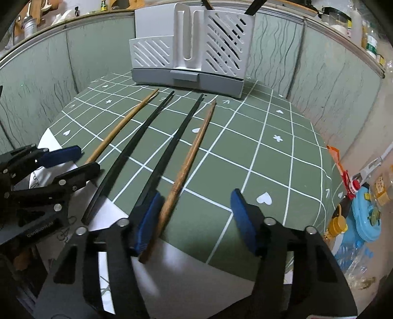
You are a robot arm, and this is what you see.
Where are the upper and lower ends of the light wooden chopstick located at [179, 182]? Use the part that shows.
[216, 100] and [143, 263]
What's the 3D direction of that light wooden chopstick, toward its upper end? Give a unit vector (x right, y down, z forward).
[0.29, -0.72, 0.63]
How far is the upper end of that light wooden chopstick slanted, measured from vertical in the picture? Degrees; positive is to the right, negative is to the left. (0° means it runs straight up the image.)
24
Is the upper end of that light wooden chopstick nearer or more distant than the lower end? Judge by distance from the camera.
more distant
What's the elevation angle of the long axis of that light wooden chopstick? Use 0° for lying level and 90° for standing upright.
1°
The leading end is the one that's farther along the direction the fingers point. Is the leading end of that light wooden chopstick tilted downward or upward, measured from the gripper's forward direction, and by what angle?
upward by 33°
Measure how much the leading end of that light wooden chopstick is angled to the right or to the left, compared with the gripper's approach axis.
to the right by 21°
